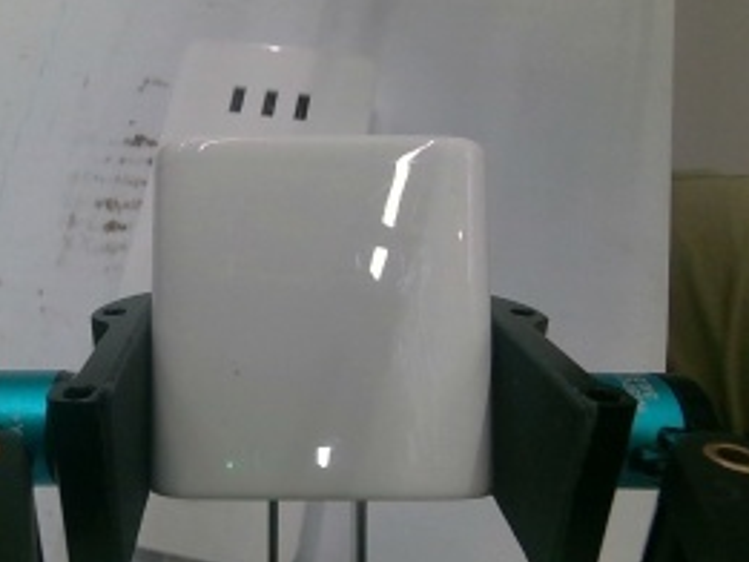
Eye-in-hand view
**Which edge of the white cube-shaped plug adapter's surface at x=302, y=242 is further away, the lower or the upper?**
The upper edge.

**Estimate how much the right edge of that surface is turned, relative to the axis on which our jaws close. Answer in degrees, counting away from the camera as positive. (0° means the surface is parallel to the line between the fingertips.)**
-5

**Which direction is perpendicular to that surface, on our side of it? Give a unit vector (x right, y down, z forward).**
[0.10, -0.18, -0.98]

